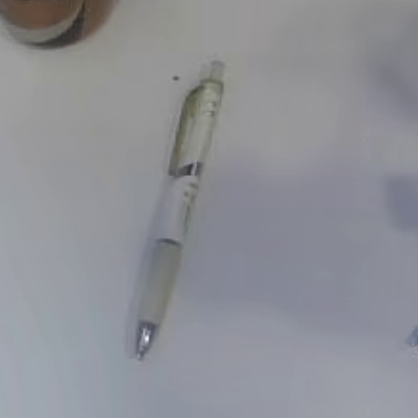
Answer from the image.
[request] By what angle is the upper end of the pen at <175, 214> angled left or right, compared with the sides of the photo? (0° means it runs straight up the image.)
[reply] Right by 13 deg.
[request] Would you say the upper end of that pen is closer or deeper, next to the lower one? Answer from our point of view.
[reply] Deeper.
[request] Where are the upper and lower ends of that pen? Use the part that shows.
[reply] <212, 61> and <141, 360>
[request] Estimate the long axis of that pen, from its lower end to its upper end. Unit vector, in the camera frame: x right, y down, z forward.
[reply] (0.19, -0.90, 0.39)
